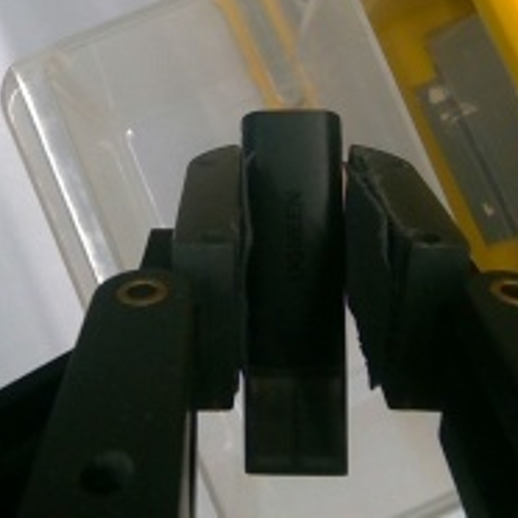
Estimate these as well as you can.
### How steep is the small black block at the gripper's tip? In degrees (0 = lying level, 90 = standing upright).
4 deg.

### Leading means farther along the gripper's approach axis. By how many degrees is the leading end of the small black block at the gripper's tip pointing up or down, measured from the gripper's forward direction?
62 deg up.

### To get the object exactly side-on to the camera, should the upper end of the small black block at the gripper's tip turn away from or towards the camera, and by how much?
0 deg.

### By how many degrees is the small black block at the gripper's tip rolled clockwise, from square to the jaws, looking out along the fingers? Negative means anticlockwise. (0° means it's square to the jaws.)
0

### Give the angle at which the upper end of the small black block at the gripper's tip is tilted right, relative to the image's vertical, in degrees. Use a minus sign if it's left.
0

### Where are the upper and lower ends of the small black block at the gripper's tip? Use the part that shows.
[295, 110] and [296, 475]

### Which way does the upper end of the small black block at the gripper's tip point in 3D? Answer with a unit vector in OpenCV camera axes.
[0.01, -1.00, 0.05]

